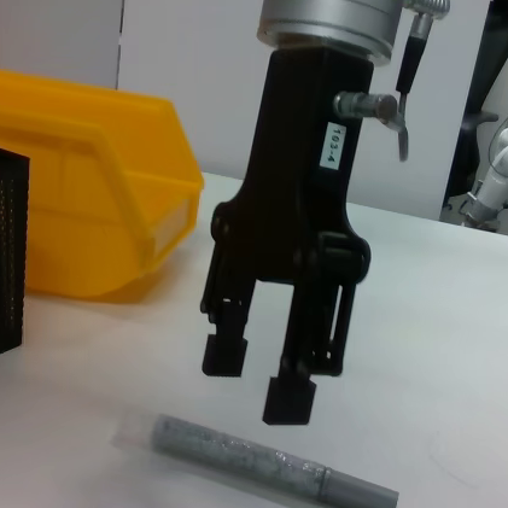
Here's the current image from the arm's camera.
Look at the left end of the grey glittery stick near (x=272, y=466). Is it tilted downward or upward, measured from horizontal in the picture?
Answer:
up
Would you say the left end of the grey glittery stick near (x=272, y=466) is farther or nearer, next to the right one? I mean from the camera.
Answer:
farther
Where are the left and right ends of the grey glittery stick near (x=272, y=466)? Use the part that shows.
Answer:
(x=151, y=433) and (x=397, y=501)
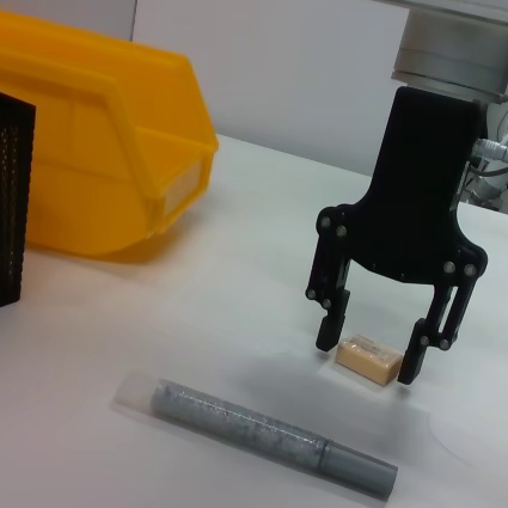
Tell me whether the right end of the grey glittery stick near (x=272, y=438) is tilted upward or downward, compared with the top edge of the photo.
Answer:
down
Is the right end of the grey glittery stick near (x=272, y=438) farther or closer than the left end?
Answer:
closer
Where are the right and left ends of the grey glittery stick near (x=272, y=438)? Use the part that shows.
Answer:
(x=393, y=484) and (x=153, y=393)
